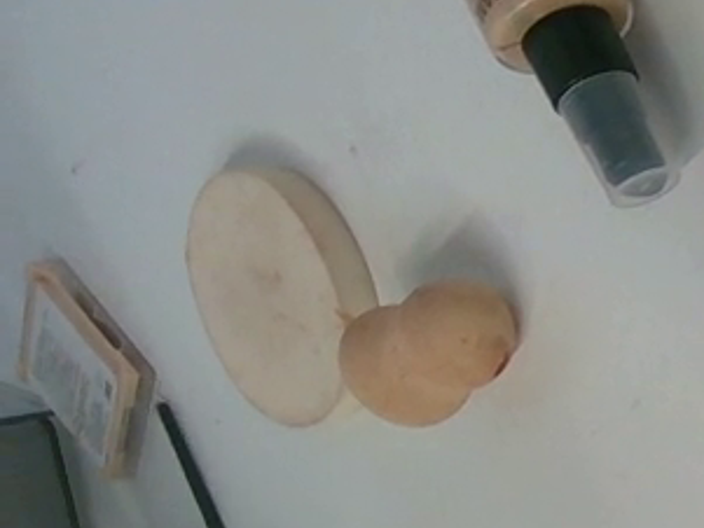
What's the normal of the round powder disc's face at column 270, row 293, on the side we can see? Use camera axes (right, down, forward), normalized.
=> x=-0.84, y=0.11, z=-0.53
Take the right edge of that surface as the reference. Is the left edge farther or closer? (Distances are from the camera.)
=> farther
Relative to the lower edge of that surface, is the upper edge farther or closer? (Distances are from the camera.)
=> closer
